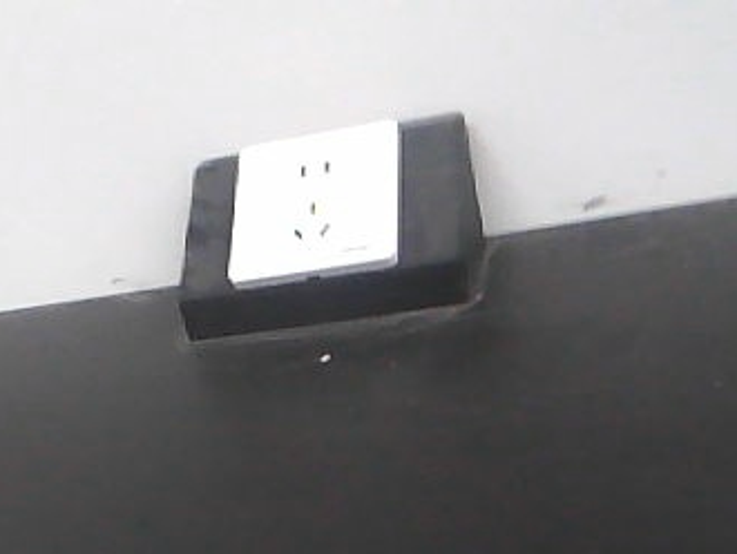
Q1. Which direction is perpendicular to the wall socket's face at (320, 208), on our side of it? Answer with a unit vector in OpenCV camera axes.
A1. x=-0.24, y=-0.59, z=-0.77

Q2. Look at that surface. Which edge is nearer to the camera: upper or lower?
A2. the lower edge

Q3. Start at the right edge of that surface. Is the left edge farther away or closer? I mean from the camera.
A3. farther away

